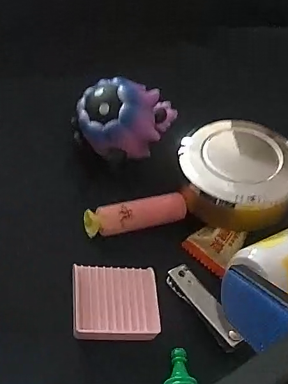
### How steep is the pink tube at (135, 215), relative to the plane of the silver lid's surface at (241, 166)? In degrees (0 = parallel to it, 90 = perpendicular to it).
12 degrees

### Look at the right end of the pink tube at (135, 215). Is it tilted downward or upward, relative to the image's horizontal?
Up

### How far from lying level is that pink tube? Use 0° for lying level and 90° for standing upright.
2 degrees

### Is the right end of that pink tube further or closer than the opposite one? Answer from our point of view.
Further

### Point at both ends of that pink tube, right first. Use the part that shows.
(185, 204) and (84, 226)

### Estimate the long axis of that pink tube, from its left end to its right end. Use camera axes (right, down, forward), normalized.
x=0.88, y=-0.17, z=0.45

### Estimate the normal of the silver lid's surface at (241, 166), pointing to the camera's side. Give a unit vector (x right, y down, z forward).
x=0.02, y=-0.64, z=-0.77

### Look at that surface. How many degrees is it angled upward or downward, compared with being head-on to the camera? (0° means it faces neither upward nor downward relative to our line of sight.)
44 degrees up

